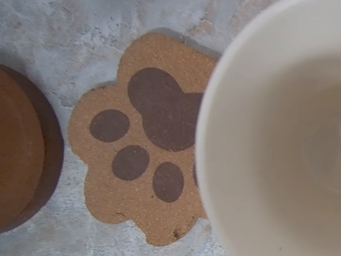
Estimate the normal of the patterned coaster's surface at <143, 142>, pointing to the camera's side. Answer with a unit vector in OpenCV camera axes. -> (-0.58, -0.06, -0.81)
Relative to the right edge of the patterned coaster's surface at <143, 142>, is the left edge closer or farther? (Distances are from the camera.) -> Farther
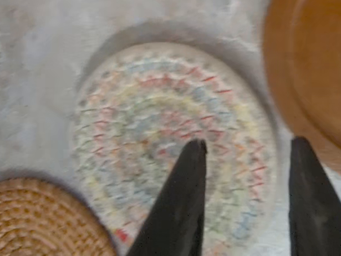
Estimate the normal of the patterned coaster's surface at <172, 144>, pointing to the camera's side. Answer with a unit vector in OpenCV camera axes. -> (-0.39, 0.48, -0.79)
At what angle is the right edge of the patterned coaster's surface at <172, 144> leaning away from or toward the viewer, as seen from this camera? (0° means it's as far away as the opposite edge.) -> Toward the viewer by 26 degrees
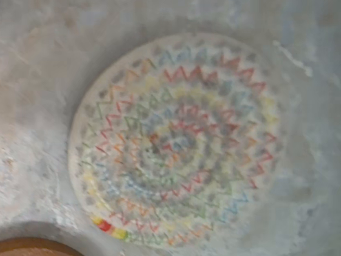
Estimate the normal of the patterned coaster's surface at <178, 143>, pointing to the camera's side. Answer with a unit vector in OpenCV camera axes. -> (0.55, 0.15, -0.82)
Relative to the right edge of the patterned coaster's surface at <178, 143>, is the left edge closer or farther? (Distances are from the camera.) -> Closer
